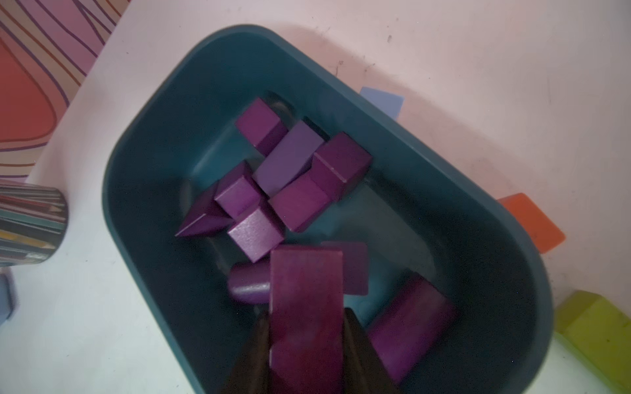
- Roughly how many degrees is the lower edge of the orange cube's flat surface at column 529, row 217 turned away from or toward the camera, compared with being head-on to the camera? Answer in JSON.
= {"direction": "toward", "degrees": 4}
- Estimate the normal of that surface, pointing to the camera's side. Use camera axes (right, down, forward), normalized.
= x=-0.21, y=-0.12, z=-0.97
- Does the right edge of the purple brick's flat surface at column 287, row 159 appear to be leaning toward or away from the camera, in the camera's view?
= Toward
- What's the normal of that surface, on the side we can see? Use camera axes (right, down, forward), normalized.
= x=-0.19, y=-0.16, z=-0.97
